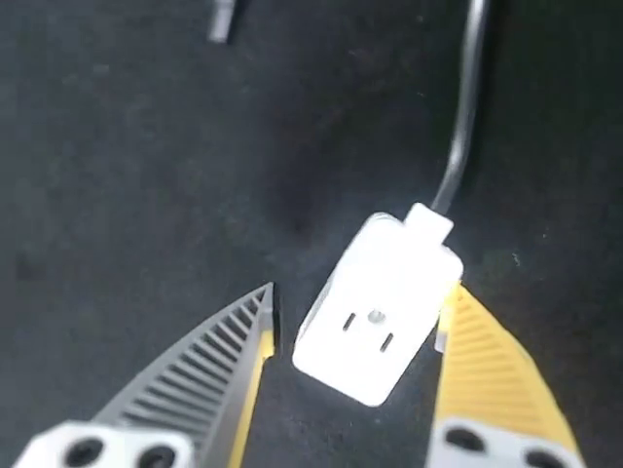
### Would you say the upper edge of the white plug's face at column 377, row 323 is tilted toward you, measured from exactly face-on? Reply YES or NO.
YES

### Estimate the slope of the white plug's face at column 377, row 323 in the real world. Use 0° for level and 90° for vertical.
10°.

